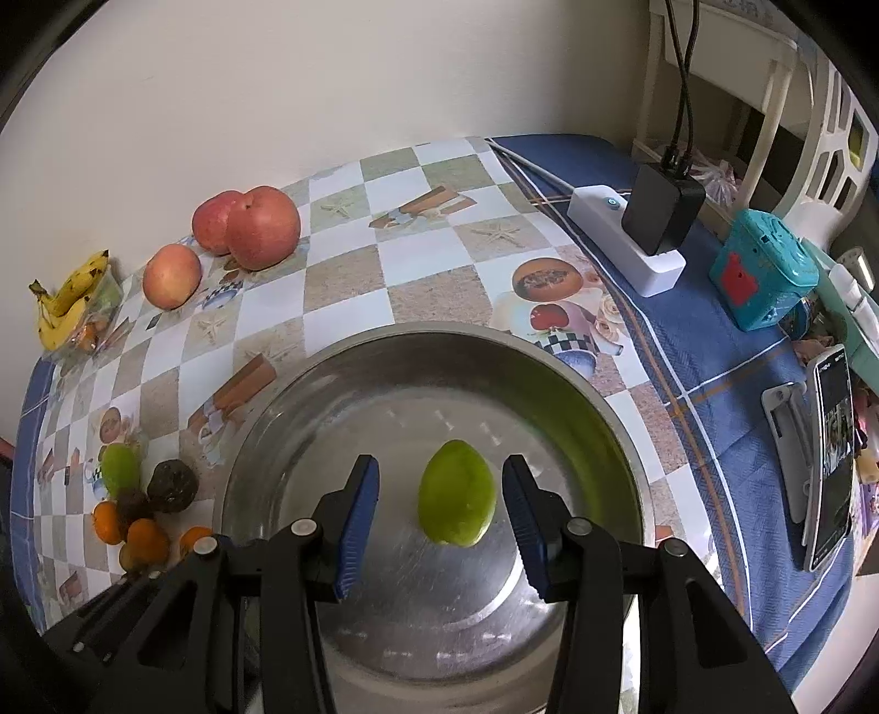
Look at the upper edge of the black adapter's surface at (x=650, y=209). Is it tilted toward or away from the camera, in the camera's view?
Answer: Toward the camera.
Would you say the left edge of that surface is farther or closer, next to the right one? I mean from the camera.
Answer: Farther.
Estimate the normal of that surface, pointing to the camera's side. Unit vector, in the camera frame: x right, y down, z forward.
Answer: [-0.90, 0.39, -0.17]
